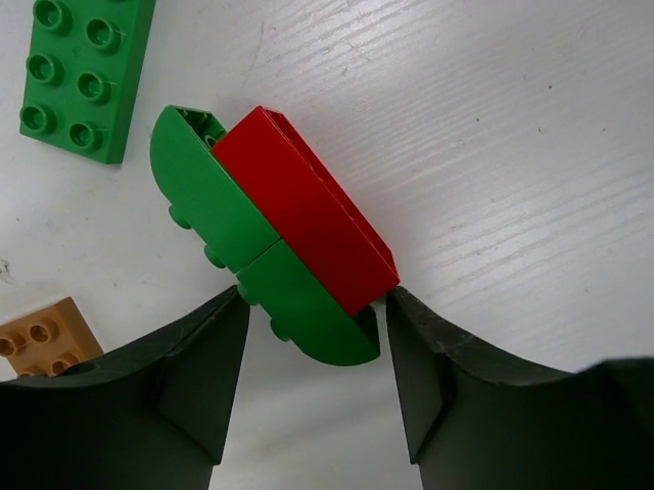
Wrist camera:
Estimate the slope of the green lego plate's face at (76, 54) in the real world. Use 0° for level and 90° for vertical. 2°
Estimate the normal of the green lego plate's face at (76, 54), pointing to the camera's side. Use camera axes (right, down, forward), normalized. (-0.03, 0.24, -0.97)
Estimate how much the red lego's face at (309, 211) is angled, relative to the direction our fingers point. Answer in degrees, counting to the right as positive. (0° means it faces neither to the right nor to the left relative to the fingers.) -3
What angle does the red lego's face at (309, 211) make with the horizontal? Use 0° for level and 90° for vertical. 3°
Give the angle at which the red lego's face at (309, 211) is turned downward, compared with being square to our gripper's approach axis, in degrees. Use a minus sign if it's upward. -39
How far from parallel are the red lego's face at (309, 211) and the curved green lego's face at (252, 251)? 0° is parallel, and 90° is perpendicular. 5°
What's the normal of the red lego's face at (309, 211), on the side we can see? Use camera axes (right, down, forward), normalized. (-0.05, 0.20, -0.98)
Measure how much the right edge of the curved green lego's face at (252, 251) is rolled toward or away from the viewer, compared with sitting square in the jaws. toward the viewer by 6°
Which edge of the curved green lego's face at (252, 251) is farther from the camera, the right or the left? the left edge
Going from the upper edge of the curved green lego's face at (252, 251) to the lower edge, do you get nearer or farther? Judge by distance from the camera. farther
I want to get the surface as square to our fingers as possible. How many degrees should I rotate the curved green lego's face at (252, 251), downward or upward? turn it downward by 35°
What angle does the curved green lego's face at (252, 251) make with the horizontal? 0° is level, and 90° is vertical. 3°
